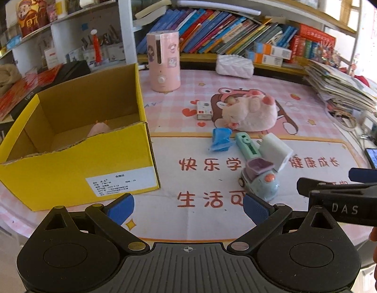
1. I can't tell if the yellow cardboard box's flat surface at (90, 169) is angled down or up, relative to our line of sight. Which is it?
Down
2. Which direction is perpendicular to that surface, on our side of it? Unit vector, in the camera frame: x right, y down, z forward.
(0.30, 0.67, -0.68)
